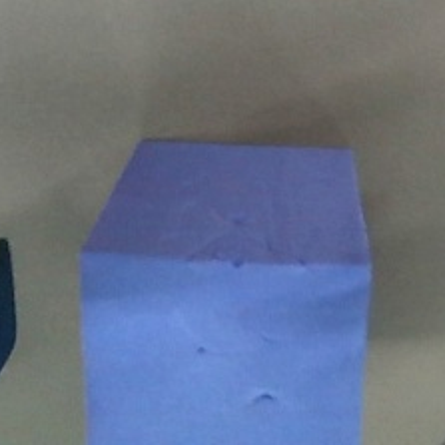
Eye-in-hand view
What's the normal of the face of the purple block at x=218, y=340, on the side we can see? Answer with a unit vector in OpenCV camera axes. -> x=-0.12, y=0.46, z=-0.88
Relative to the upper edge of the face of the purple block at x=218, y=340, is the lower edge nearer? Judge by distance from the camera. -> no
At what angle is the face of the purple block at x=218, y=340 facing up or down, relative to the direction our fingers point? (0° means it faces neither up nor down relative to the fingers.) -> 2 degrees down
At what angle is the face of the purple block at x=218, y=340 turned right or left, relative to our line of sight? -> 8 degrees left
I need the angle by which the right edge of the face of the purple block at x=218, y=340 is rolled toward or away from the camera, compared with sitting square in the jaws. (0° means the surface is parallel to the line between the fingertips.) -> 3 degrees toward the camera
